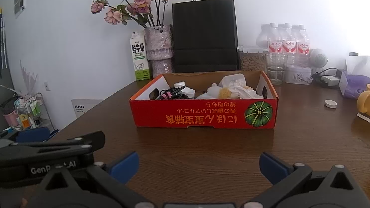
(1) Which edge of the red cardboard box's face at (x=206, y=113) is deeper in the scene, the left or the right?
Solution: left
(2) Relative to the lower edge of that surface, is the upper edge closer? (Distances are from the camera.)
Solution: yes
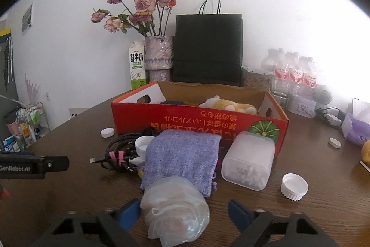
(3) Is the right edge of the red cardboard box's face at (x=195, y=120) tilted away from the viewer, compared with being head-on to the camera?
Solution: no
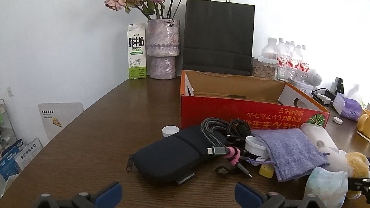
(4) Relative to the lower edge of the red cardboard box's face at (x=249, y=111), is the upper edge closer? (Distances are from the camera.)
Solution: yes
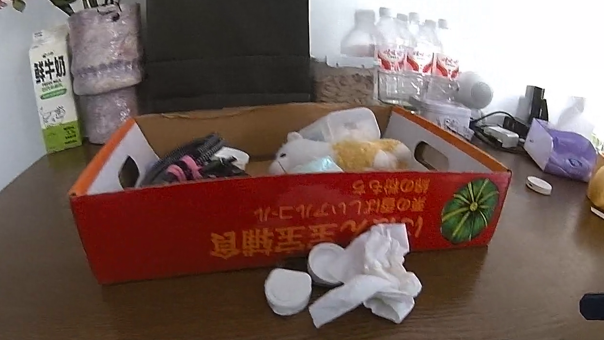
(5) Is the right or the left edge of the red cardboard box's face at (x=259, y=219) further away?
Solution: right
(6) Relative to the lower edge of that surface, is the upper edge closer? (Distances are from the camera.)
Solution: yes
